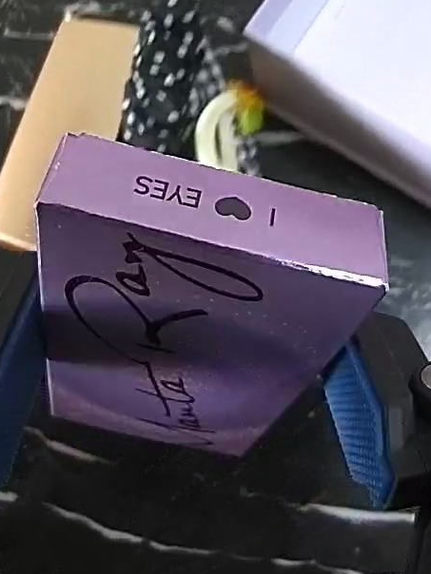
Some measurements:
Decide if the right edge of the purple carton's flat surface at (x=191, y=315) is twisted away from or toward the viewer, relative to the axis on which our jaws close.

Toward

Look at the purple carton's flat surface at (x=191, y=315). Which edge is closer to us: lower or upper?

Upper

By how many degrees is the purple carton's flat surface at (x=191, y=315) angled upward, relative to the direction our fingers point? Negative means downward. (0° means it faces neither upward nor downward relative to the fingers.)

-21

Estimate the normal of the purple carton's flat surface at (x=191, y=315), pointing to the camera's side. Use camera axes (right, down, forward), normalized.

[-0.15, 0.78, -0.60]

